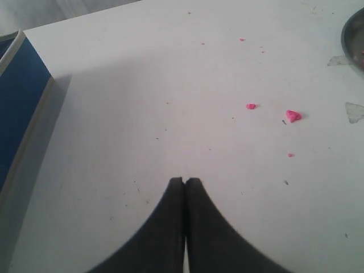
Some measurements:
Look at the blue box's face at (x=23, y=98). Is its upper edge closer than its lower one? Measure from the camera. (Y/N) N
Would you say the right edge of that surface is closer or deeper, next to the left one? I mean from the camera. deeper
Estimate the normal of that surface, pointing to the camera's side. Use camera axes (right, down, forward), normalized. x=0.97, y=-0.21, z=-0.15
